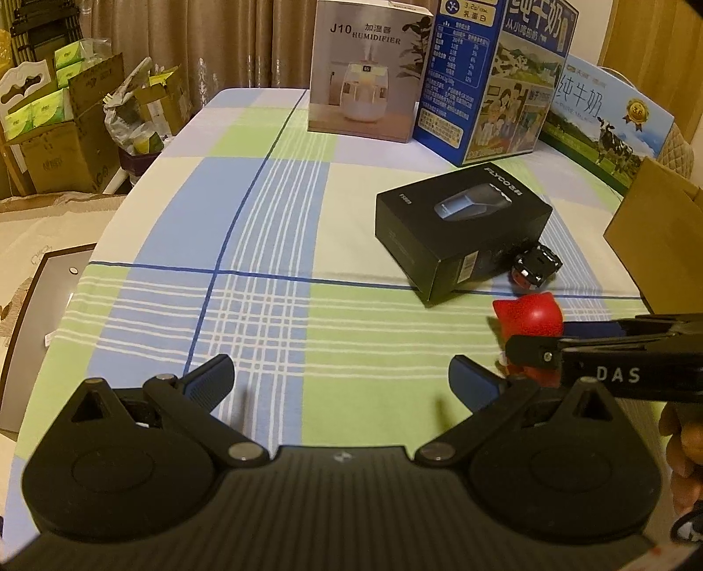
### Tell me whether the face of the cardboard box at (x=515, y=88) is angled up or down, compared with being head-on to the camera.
Down

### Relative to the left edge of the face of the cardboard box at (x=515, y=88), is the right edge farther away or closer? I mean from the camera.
Farther away

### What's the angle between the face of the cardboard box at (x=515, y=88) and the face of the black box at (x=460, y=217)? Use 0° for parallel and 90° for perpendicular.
89 degrees

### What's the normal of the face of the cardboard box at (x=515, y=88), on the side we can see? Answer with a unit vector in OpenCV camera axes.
[0.55, 0.68, -0.49]

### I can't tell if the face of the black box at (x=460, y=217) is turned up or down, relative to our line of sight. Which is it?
Up

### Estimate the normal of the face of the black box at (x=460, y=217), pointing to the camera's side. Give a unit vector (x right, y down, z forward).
[-0.03, -0.59, -0.81]

